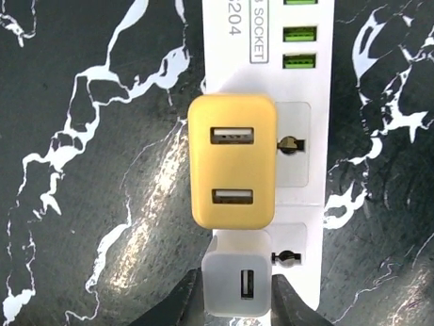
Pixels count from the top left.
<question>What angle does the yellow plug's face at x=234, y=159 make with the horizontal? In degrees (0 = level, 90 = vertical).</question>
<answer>2 degrees</answer>
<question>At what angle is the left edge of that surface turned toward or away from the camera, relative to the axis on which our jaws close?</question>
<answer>0 degrees</answer>
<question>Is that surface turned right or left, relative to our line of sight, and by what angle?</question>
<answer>left by 2 degrees</answer>
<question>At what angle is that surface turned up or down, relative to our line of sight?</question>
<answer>down by 8 degrees</answer>
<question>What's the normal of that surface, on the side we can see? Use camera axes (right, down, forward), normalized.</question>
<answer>(-0.08, 0.14, -0.99)</answer>
